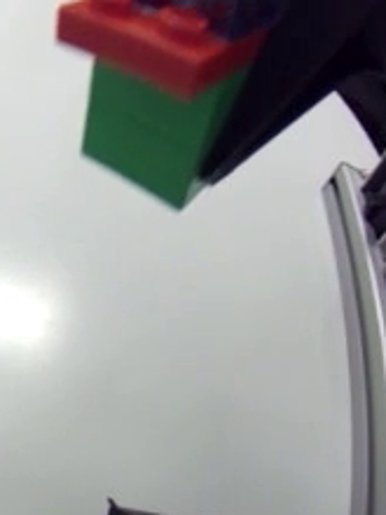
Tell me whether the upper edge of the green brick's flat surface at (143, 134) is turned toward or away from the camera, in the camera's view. toward the camera
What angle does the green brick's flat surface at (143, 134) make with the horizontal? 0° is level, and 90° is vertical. 81°
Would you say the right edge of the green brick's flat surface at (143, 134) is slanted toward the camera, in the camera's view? yes
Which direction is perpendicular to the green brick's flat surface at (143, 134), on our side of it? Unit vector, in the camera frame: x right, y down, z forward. [-0.35, 0.46, -0.82]
